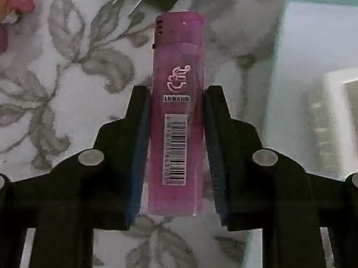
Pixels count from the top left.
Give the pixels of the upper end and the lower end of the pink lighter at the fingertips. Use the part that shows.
(180, 11) and (171, 217)

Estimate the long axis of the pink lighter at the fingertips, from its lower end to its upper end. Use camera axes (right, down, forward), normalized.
[0.04, -1.00, -0.02]

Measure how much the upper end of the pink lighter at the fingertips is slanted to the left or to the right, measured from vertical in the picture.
Right by 3°.

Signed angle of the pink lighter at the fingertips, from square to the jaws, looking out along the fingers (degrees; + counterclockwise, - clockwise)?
-3

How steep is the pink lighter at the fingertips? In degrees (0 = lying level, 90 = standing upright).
3°.

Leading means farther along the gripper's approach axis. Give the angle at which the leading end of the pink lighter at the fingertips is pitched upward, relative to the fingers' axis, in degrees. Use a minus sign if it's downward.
55

